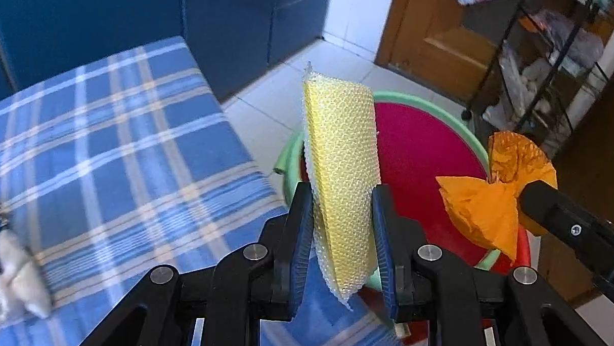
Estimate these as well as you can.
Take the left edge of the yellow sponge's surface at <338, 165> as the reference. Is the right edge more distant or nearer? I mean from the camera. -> more distant
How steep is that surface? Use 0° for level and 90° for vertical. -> 44 degrees
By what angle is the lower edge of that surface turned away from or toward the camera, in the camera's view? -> 1 degree away from the camera
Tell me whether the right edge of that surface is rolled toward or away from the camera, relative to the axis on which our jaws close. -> away from the camera
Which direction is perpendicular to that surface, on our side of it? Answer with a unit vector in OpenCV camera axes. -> (0.51, 0.04, -0.86)
